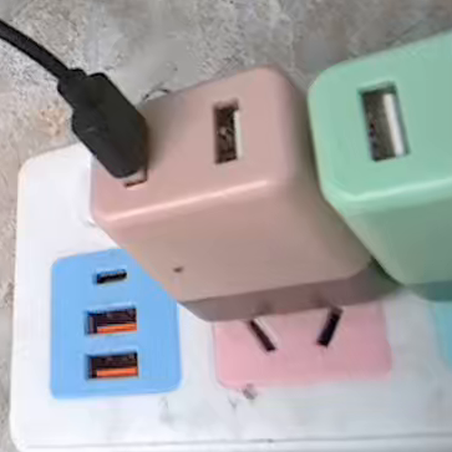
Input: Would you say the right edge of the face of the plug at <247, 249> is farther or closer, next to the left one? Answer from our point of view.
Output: Farther.
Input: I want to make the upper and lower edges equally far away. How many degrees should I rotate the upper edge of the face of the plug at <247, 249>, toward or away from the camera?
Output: Turn it away from the camera by 63 degrees.
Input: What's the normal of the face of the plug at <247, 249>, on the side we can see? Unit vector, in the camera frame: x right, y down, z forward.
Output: x=0.08, y=0.88, z=-0.47
